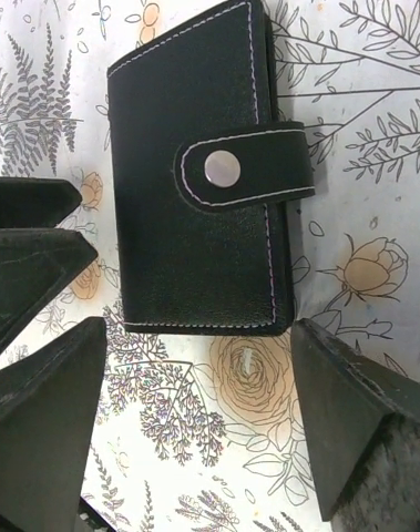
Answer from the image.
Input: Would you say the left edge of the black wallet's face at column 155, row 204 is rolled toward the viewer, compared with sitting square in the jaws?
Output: No
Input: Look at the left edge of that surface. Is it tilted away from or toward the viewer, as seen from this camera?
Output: Away from the viewer
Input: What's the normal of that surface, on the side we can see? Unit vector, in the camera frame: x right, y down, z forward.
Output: (-0.64, 0.04, -0.77)
